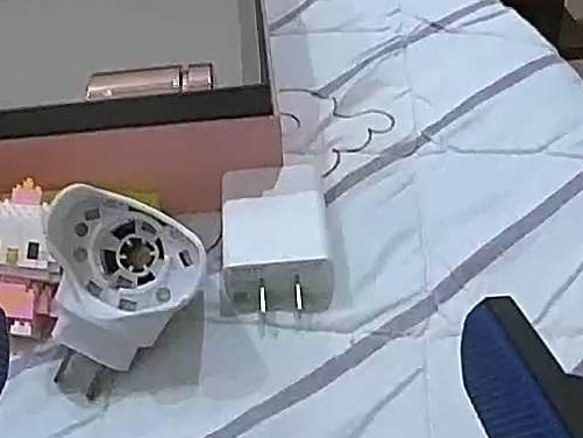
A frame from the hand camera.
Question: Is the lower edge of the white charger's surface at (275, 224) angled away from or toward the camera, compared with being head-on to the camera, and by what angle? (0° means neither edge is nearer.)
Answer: 43° toward the camera

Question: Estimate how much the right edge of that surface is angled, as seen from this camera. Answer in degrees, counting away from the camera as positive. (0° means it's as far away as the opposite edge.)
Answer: -5

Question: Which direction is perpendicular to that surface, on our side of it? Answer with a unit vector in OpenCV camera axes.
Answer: x=-0.04, y=-0.69, z=-0.73

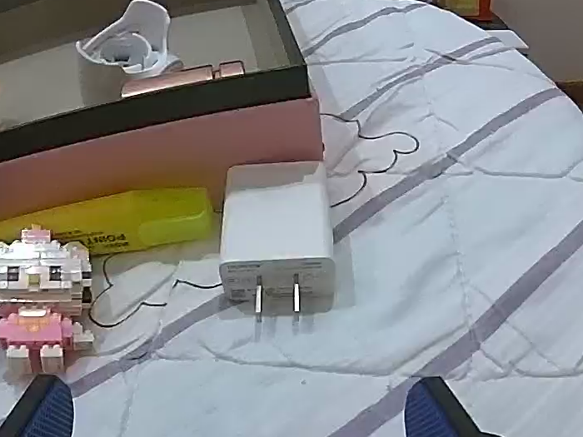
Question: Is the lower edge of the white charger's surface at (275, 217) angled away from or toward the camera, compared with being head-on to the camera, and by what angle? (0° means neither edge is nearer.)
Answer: 44° toward the camera

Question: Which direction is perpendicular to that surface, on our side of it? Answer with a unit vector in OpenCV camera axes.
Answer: x=-0.09, y=-0.69, z=-0.72

